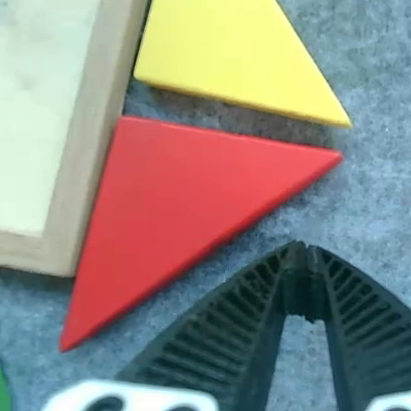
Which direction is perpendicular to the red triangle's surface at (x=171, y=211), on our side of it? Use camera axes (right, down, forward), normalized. [-0.28, -0.06, -0.96]
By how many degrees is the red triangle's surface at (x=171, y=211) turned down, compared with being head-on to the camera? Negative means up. -3
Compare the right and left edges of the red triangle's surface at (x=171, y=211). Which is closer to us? Right.
